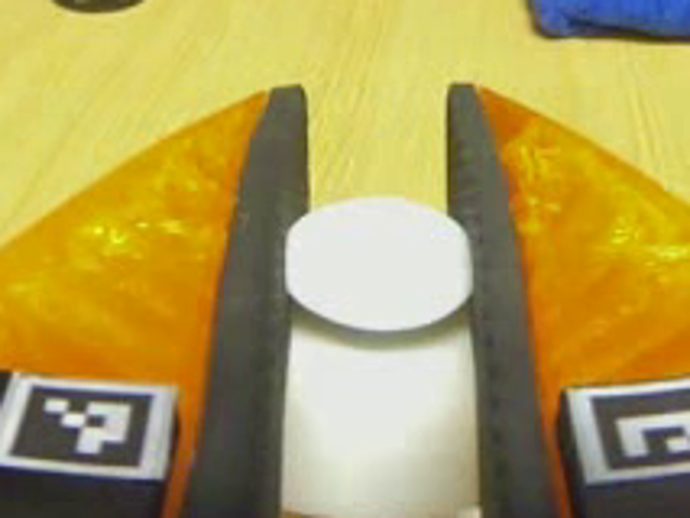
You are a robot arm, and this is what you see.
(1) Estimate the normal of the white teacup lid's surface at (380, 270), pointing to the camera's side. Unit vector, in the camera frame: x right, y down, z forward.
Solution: x=-0.03, y=-0.63, z=-0.77
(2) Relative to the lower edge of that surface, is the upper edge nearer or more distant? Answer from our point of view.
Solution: more distant
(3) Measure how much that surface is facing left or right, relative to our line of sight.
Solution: left by 1 deg
